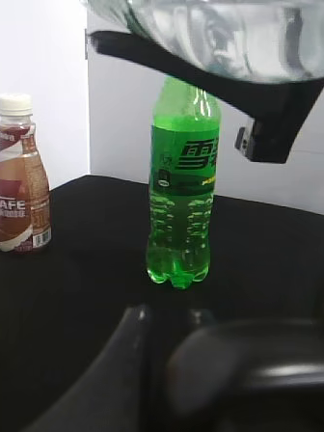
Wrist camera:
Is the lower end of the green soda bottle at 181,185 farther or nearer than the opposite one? farther
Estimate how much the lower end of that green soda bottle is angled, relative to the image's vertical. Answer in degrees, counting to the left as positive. 5
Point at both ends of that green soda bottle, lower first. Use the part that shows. 173,288 and 190,78
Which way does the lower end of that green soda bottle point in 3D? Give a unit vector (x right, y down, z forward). (-0.06, 0.92, 0.38)
